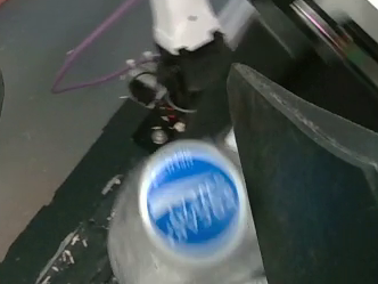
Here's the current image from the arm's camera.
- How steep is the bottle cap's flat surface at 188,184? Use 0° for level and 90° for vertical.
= 15°.
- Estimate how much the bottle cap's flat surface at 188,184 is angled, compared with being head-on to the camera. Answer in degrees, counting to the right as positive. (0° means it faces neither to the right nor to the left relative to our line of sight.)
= 7
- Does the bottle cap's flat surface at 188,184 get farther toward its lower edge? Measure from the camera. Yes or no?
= No.
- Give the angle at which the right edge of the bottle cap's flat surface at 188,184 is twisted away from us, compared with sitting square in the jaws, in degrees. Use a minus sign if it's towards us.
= -1
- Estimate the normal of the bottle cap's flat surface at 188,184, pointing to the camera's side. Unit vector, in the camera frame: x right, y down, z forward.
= [0.12, -0.27, -0.95]
